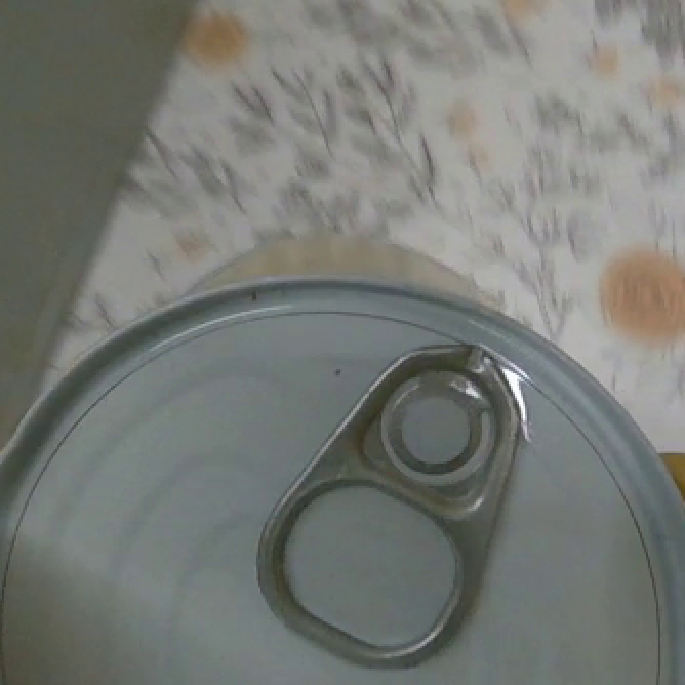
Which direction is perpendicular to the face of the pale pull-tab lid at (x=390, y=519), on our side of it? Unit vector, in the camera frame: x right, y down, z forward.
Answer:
x=-0.02, y=0.08, z=-1.00
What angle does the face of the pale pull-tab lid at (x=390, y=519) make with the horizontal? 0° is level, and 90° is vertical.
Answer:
9 deg
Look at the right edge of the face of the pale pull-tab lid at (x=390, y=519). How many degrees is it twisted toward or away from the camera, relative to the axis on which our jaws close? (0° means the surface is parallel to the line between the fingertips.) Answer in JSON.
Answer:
{"direction": "toward", "degrees": 3}
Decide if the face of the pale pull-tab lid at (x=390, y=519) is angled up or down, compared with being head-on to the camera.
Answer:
down
